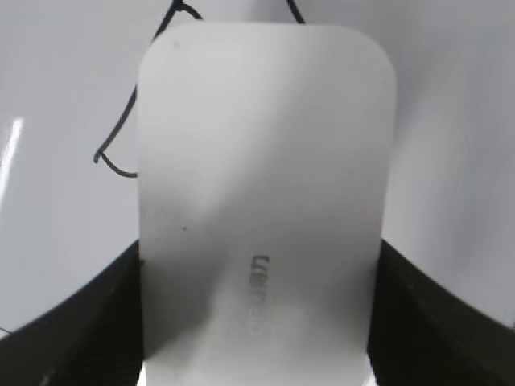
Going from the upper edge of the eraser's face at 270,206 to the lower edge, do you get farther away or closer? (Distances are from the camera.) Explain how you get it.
Normal (right, down, forward): [0.00, 0.23, -0.97]
Result: Farther away.
